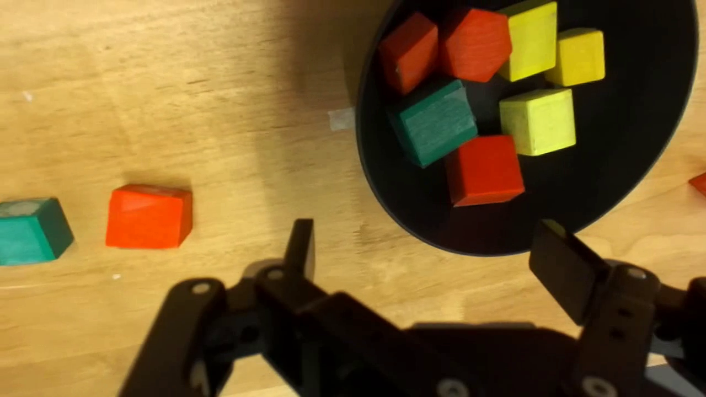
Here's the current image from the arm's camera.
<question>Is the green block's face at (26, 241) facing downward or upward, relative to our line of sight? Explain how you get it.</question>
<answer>Normal (right, down, forward): (0.16, 0.44, -0.88)
Result: Downward</answer>
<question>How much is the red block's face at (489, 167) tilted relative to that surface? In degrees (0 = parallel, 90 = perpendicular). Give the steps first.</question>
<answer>Normal (right, down, forward): (0.03, -0.19, -0.98)
Other normal: (0.16, 0.44, -0.88)
Result: 38 deg</answer>
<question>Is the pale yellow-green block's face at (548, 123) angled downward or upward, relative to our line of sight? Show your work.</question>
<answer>Normal (right, down, forward): (0.11, 0.33, -0.94)
Result: Downward</answer>
